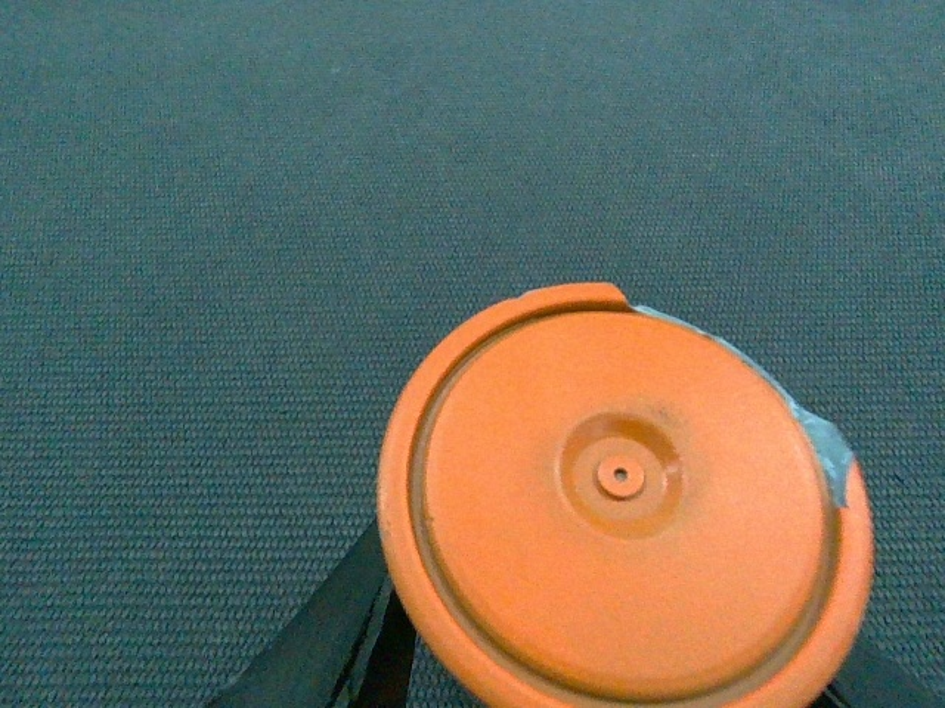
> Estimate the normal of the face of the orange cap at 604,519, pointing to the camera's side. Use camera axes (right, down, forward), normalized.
(-0.02, -0.40, -0.92)
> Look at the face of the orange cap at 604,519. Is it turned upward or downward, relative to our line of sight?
up
